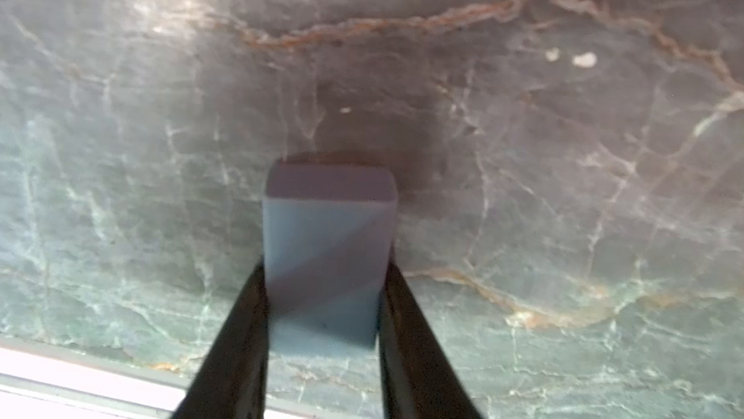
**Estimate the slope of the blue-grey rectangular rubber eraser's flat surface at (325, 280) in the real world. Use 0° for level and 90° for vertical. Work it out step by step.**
Normal (right, down, forward): [0.09, 0.67, -0.74]
Up: [0.10, 0.71, -0.70]
Result: 3 deg

